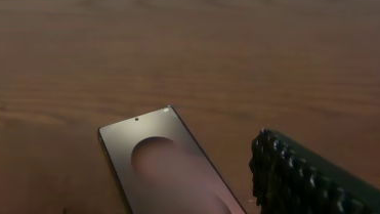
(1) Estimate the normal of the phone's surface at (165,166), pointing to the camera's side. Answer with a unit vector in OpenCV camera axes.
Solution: [0.09, -0.69, -0.72]
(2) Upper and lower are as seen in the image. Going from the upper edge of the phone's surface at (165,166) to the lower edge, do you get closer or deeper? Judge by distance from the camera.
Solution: Closer.
